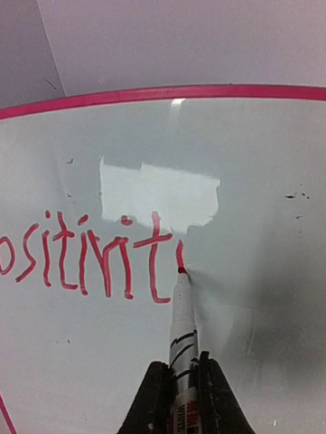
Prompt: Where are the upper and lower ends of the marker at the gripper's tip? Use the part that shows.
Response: (182, 268) and (185, 433)

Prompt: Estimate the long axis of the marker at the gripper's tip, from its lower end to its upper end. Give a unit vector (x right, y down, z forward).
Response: [0.06, -0.28, 0.96]

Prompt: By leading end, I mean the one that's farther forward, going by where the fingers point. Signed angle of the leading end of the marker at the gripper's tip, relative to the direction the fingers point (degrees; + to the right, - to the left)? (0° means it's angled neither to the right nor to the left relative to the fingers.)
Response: 0

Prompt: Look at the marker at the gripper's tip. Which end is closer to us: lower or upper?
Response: the lower end

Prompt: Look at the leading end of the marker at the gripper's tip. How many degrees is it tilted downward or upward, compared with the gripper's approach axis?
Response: downward by 10°

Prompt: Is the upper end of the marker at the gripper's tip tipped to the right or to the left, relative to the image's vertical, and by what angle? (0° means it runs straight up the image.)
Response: to the left by 1°

